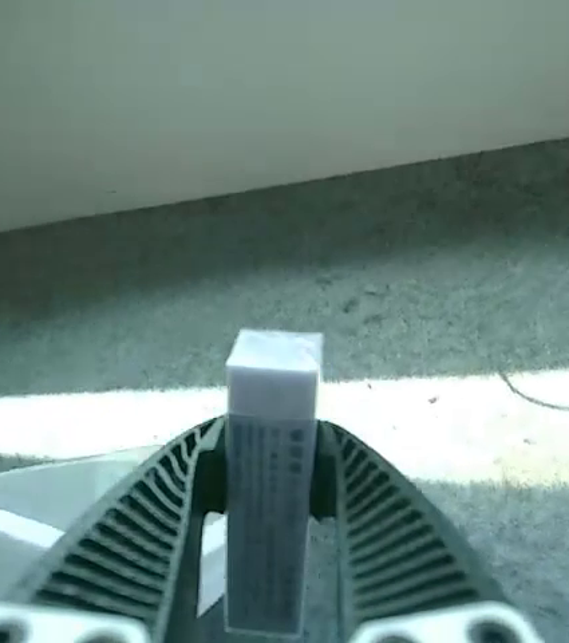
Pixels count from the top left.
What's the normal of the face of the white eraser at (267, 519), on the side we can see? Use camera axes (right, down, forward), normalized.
x=-0.08, y=0.29, z=-0.95
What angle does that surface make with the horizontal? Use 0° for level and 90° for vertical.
55°.
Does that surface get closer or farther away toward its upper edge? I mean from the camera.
Closer.
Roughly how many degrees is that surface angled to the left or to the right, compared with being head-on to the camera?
7° left.
